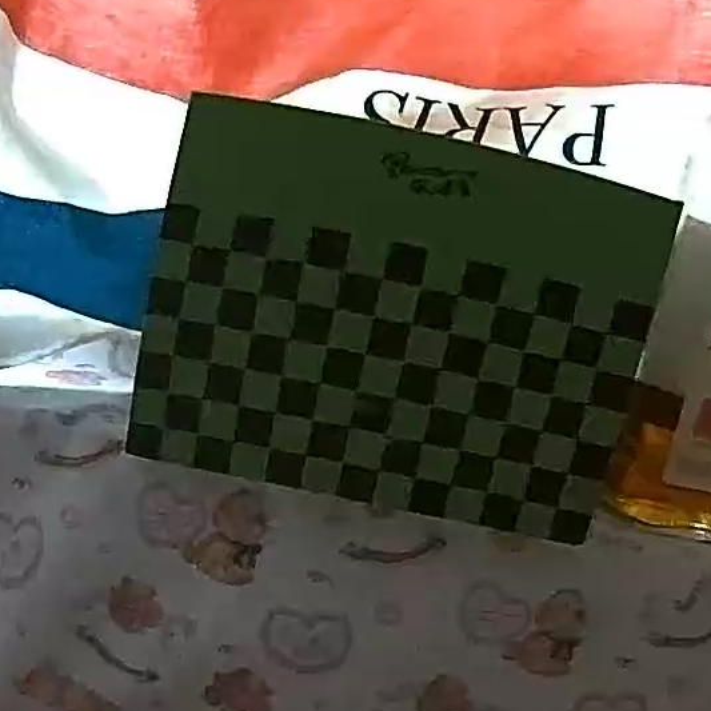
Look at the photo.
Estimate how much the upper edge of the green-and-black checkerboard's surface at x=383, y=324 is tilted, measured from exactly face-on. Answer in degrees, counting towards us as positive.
7
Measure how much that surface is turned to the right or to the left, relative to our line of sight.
1 deg to the left
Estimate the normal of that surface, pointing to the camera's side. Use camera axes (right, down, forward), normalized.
[-0.06, 0.16, -0.99]
